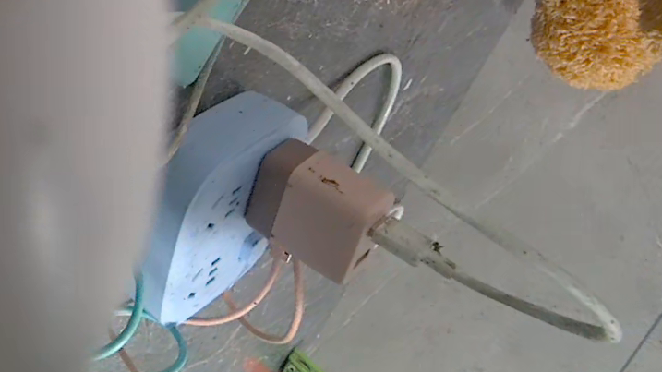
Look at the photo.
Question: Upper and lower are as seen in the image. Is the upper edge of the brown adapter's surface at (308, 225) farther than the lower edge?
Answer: no

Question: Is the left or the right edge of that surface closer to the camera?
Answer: right

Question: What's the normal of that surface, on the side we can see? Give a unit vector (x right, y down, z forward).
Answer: (-0.42, 0.31, -0.85)

